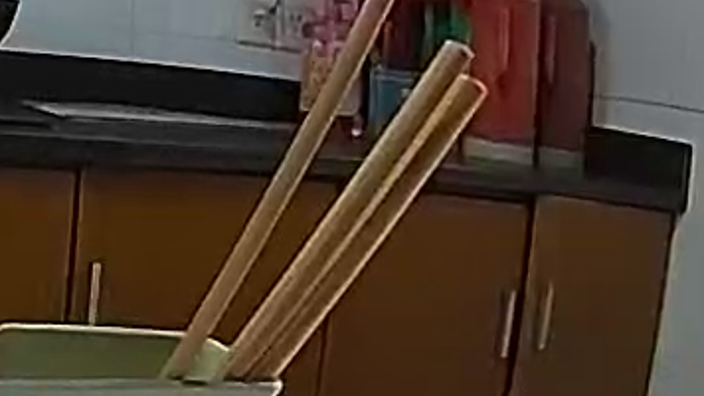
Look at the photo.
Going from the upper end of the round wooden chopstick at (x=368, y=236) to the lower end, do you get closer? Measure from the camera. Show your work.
Ends: lower (x=251, y=388); upper (x=477, y=80)
Axis, upper to lower (right, down, forward): (-0.60, 0.78, 0.15)
Result: no

